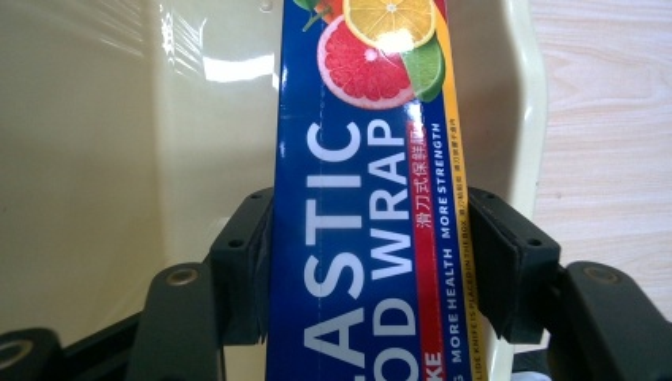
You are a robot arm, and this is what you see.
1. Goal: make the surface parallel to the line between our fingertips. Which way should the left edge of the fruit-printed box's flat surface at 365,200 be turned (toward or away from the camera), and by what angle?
turn it 2 degrees away from the camera
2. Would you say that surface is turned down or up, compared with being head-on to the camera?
up
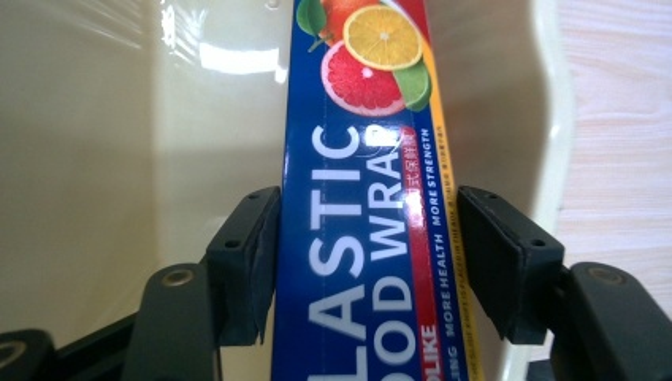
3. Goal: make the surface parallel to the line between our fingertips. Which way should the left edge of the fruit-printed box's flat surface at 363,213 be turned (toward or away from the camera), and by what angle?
turn it 4 degrees away from the camera
